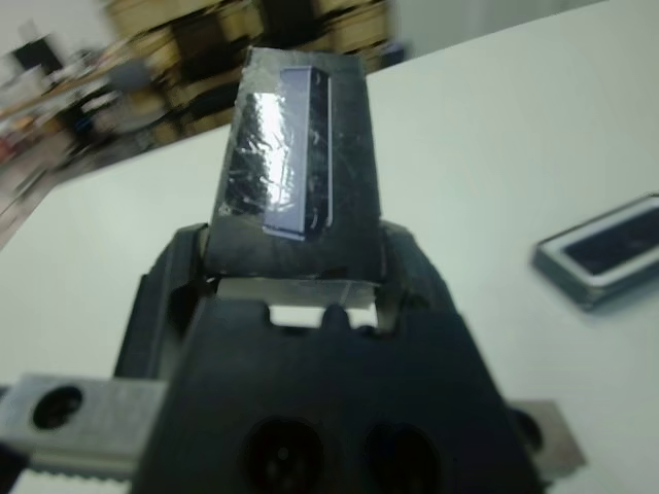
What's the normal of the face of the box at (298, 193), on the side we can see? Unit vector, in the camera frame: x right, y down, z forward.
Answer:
[0.05, -0.44, -0.90]
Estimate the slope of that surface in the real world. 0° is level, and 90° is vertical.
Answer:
24 degrees
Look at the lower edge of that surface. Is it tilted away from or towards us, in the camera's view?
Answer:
towards us
